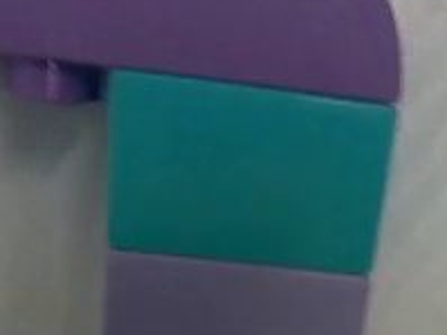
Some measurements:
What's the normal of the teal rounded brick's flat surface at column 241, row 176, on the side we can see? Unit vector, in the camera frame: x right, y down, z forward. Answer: (0.03, 0.09, -1.00)
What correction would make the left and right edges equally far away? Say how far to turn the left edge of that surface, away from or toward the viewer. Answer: Turn it 3 deg away from the viewer
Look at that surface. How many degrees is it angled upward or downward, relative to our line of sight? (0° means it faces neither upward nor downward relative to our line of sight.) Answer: 6 deg downward
